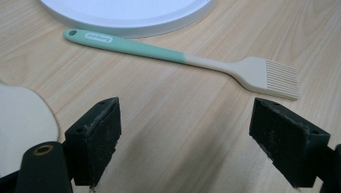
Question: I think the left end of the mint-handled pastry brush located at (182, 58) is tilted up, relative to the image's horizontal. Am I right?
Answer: Yes.

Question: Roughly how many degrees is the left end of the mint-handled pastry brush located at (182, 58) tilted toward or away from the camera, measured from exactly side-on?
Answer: Away by 3 degrees.

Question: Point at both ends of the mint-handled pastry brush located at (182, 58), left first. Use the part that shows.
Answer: (63, 32) and (304, 85)

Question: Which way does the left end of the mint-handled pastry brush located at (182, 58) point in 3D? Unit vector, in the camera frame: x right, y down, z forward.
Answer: (-0.97, -0.23, 0.05)

